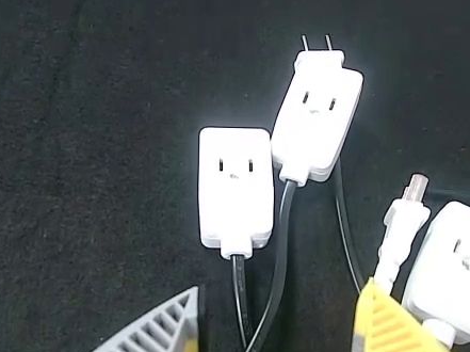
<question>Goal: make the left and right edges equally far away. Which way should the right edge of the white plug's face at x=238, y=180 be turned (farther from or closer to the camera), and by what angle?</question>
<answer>Turn it 6° closer to the camera.</answer>
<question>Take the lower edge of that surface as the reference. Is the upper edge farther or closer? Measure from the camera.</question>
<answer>Farther.</answer>
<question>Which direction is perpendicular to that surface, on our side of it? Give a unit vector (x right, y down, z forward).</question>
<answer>x=0.08, y=-0.49, z=-0.87</answer>
